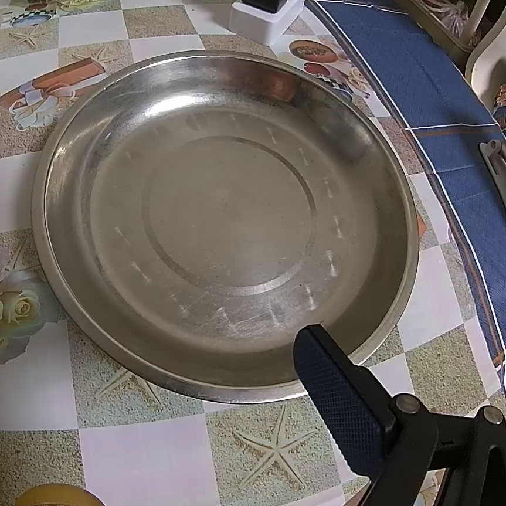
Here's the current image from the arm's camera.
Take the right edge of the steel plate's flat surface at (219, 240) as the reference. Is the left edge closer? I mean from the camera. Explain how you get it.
Normal (right, down, forward): x=0.25, y=-0.37, z=-0.90
Result: Yes
